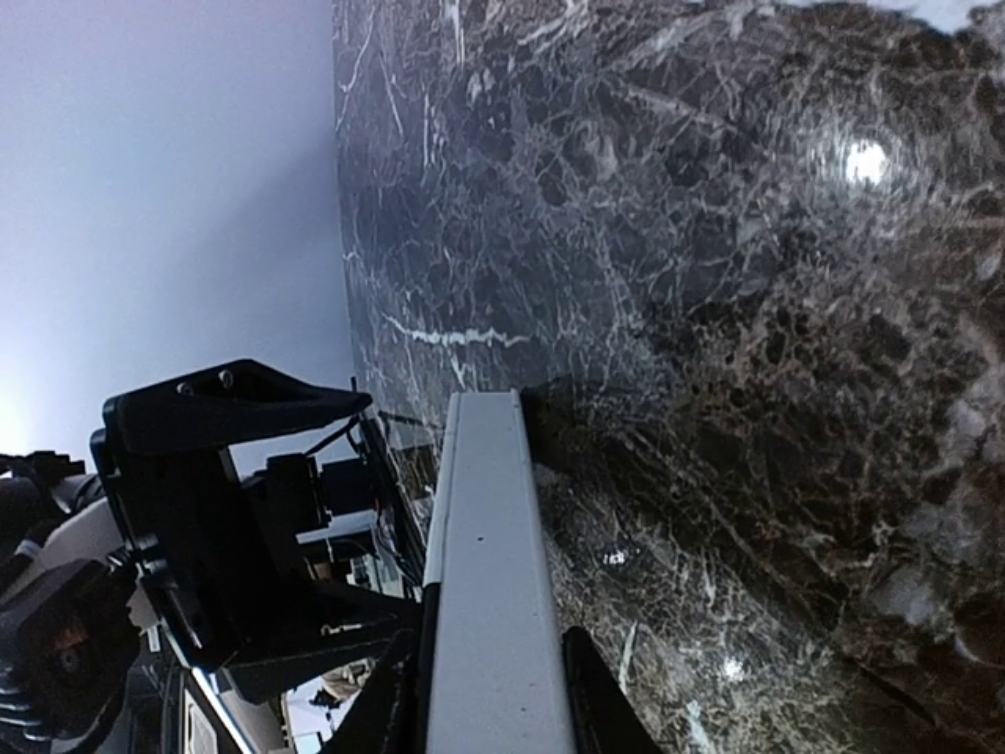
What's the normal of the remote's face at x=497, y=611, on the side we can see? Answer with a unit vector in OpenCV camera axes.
[-0.04, -0.94, -0.33]
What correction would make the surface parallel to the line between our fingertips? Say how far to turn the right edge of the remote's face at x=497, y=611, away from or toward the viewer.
turn it 3 deg away from the viewer
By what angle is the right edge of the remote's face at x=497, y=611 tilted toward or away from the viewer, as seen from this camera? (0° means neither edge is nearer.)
4 deg toward the viewer
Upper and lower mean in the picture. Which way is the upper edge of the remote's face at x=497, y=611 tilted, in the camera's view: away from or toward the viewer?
away from the viewer
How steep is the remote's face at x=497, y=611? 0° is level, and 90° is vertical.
89 deg
